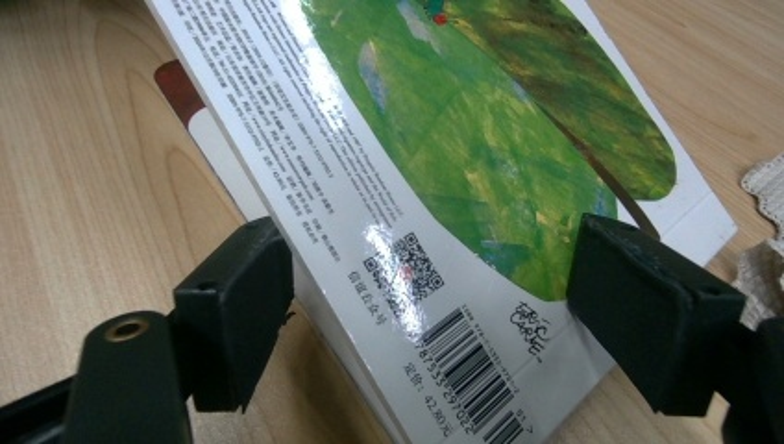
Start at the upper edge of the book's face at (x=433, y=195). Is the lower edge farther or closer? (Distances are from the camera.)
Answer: Closer.
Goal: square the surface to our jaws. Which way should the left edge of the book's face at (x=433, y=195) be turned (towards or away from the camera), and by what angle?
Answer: Turn it 16° away from the camera.
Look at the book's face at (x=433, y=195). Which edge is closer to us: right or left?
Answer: Left.
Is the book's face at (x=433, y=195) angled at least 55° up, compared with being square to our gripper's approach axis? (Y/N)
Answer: N
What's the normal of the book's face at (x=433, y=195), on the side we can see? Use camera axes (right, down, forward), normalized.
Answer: (0.29, -0.22, -0.93)
